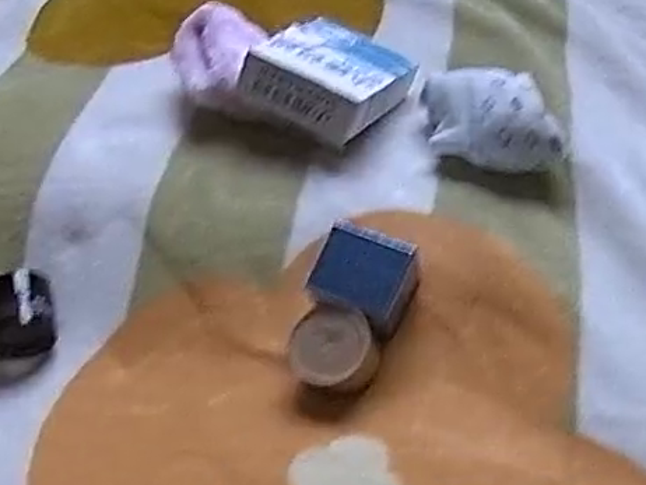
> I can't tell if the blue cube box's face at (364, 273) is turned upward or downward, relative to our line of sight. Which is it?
upward
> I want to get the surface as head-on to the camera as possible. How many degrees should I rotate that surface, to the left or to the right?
turn it to the right by 6 degrees
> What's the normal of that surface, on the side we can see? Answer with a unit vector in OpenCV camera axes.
[-0.14, -0.39, -0.91]
